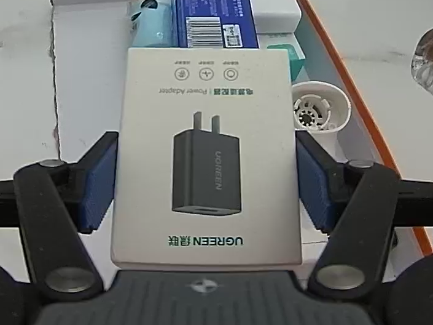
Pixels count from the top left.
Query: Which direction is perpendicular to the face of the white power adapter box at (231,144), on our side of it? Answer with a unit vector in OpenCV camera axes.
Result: [0.03, -0.31, -0.95]
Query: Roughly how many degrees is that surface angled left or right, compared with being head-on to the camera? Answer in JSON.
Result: {"direction": "right", "degrees": 4}
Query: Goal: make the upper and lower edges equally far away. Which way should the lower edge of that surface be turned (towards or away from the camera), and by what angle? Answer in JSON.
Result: {"turn": "away", "degrees": 20}
